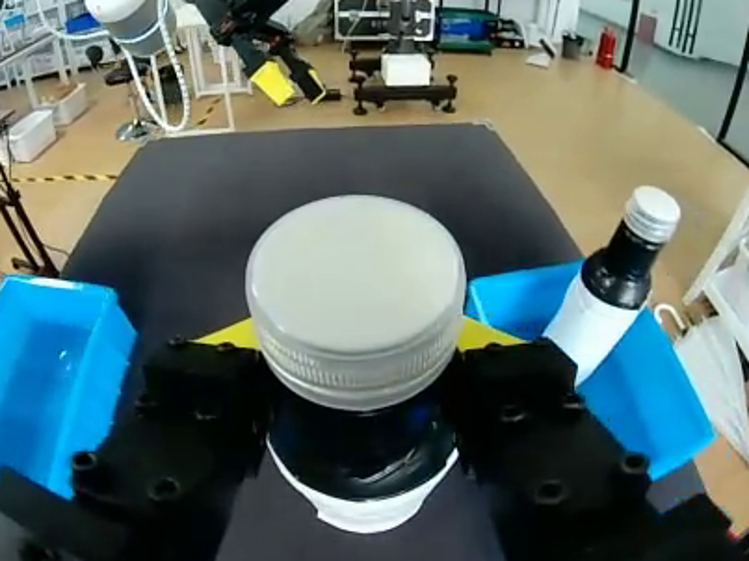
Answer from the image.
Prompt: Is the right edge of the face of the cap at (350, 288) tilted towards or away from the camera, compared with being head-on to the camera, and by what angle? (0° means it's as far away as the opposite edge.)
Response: 3° towards

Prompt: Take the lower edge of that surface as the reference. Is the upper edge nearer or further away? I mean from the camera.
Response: Further away

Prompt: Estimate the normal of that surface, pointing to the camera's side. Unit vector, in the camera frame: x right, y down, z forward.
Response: [0.01, -0.57, -0.82]

